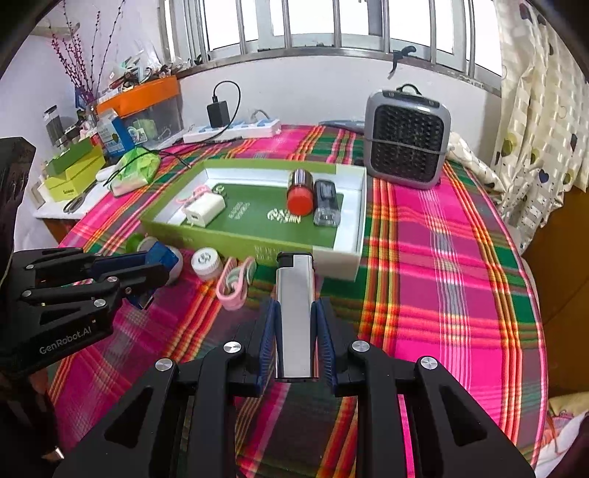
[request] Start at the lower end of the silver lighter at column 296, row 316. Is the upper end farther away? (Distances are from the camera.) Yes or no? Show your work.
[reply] Ends: upper column 295, row 252; lower column 297, row 380
Axis, lower to upper (right, down, forward): [-0.01, -0.74, 0.68]
Result: yes
